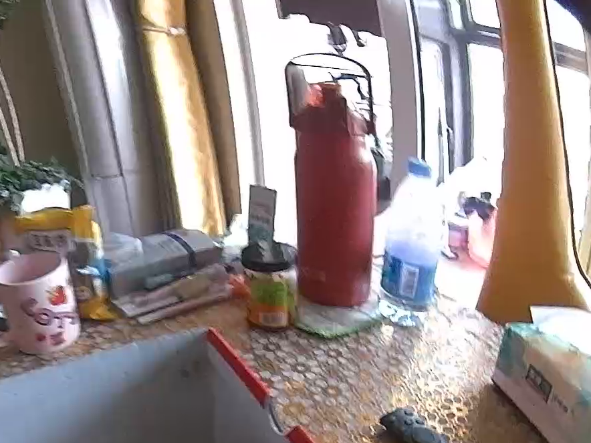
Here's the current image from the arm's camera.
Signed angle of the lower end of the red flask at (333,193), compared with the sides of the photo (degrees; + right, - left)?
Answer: 2
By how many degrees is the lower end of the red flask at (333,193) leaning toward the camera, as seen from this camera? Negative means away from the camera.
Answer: -7
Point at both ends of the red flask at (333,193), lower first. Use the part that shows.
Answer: (333,305) and (324,82)
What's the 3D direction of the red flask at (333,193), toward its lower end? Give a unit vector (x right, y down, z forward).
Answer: (-0.01, 0.98, 0.17)
